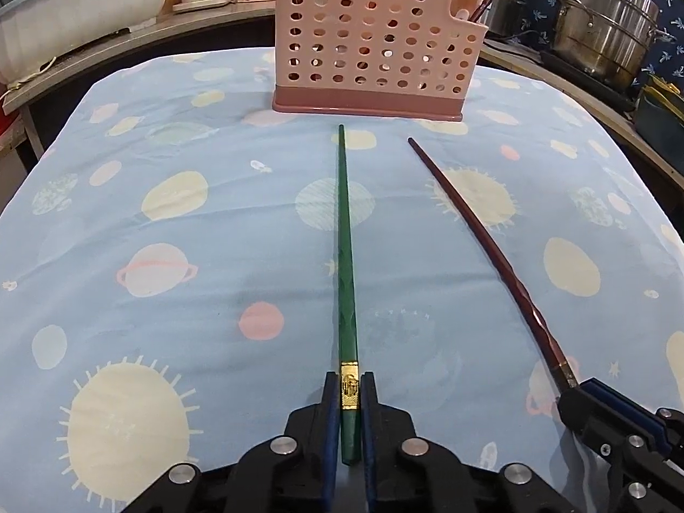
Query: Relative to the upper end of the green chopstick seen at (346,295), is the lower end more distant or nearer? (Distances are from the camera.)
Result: Nearer.
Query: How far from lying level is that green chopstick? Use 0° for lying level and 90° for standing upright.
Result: 2°.
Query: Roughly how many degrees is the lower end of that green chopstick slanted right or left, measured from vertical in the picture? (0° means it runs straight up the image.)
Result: Right by 2°.
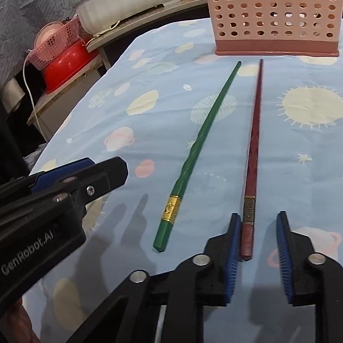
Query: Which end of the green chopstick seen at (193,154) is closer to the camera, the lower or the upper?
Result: Lower.
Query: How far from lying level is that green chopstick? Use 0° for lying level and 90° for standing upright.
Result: 2°.
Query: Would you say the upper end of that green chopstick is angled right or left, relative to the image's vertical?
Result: Right.
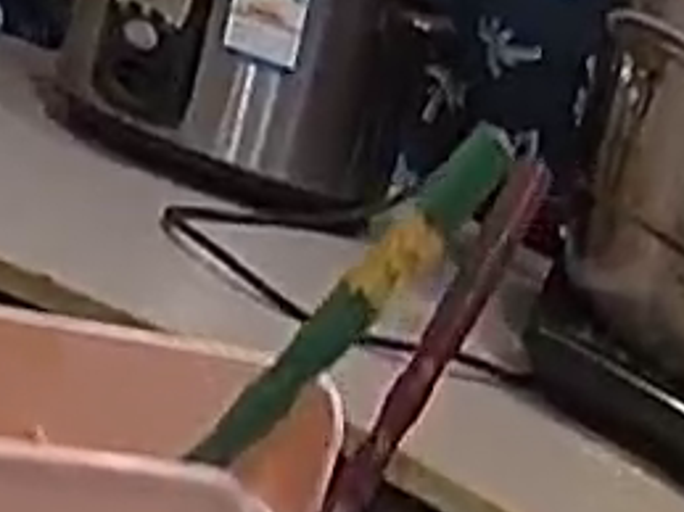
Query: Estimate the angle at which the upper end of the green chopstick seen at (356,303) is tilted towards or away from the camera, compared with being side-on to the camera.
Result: Towards by 2°.
